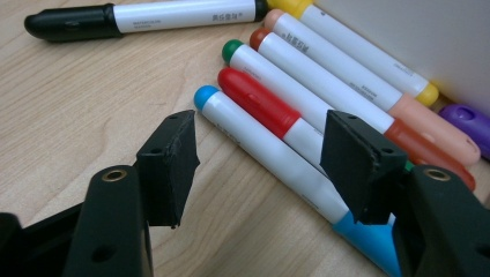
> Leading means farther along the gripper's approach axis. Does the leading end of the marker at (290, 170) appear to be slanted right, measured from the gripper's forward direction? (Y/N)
N
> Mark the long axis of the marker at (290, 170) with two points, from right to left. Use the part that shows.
(404, 270) and (198, 90)
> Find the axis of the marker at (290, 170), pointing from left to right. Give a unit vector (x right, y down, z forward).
(0.73, 0.64, -0.24)
